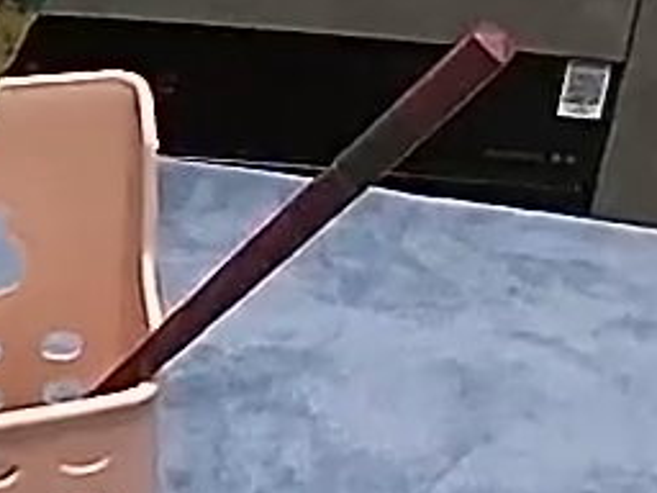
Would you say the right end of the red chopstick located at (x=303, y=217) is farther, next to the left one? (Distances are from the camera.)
no
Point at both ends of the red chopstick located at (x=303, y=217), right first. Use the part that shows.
(x=507, y=34) and (x=98, y=399)
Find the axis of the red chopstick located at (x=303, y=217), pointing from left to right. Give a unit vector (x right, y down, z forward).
x=0.58, y=-0.50, z=-0.64
